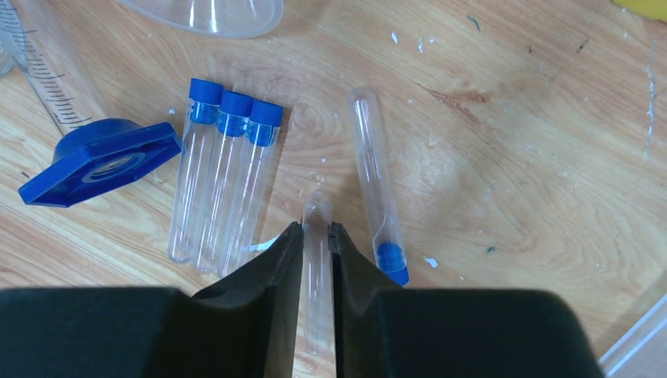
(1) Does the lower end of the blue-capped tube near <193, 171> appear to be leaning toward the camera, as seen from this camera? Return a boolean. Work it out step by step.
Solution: Ends: lower <177, 262>; upper <208, 81>
Axis, upper to lower (right, down, forward): [-0.31, 0.86, 0.39]
Result: false
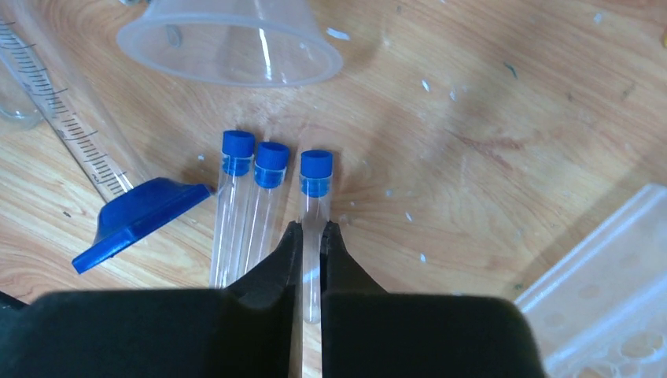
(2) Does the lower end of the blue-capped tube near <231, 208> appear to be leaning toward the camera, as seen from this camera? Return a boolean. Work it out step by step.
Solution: Ends: lower <223, 288>; upper <239, 130>
Axis, upper to lower (right, down, forward): [-0.23, 0.85, 0.47]
Result: false
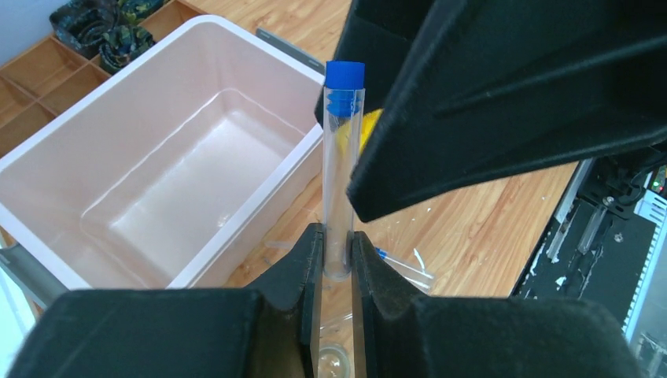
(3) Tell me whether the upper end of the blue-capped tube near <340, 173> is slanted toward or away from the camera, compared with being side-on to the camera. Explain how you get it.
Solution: Ends: upper <345, 62>; lower <335, 280>
Axis, lower to upper (right, down, forward): [0.04, -0.93, -0.35]
Result: toward
